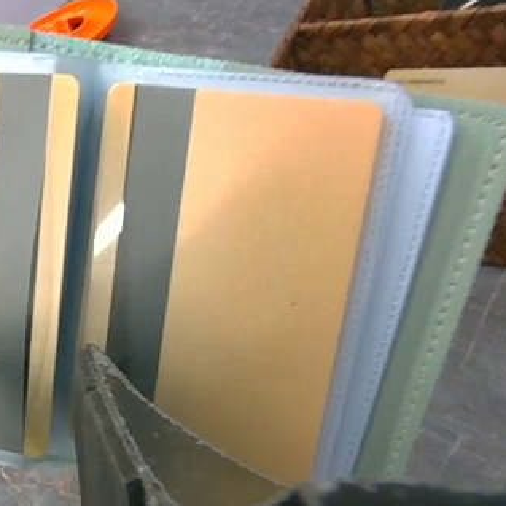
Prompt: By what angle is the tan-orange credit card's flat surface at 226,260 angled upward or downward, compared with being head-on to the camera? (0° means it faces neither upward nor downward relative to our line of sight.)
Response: down by 7°

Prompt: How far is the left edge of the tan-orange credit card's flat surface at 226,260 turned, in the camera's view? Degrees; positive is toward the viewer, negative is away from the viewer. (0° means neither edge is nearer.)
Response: -3

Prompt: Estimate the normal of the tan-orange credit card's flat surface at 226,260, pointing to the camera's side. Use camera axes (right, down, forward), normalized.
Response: (-0.01, 0.12, -0.99)

